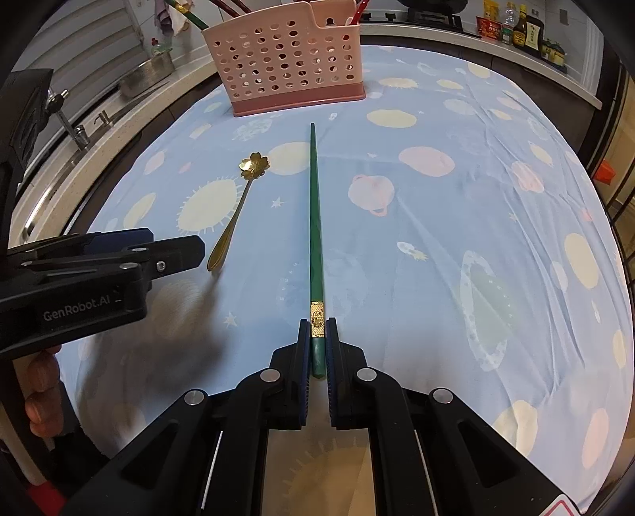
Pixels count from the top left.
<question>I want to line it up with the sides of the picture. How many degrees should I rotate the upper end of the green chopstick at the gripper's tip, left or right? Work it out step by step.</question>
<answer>Ends: upper (313, 123); lower (319, 378)
Result: Turn it 1 degree right.</answer>
